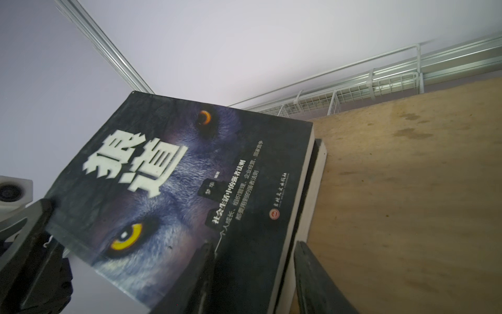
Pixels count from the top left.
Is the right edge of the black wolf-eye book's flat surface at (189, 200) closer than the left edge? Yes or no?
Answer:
yes
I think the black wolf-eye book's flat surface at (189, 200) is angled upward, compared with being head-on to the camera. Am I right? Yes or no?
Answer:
yes
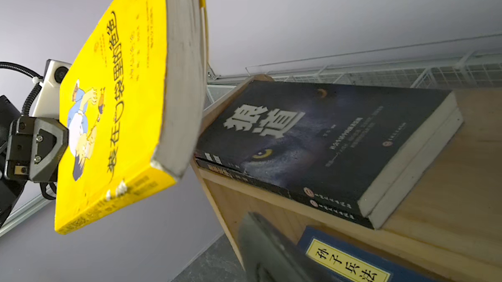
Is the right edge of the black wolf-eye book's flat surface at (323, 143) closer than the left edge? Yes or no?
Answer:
yes
